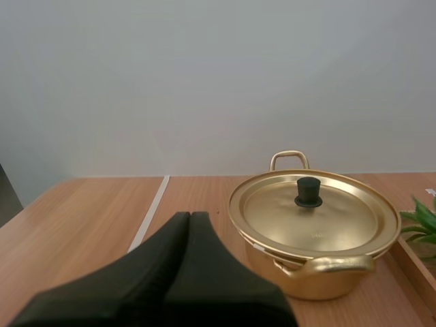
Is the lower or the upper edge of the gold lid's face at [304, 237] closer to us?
The lower edge.

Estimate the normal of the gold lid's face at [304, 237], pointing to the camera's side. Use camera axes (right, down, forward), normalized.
(-0.06, -0.91, -0.41)

